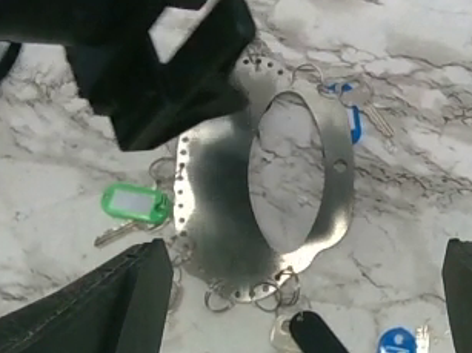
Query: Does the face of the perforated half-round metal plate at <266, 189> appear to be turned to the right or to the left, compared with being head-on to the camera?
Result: To the left.
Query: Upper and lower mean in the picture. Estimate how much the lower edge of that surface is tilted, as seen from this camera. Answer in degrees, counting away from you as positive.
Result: -21
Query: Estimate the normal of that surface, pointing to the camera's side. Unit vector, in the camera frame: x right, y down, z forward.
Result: x=-0.23, y=-0.37, z=-0.90
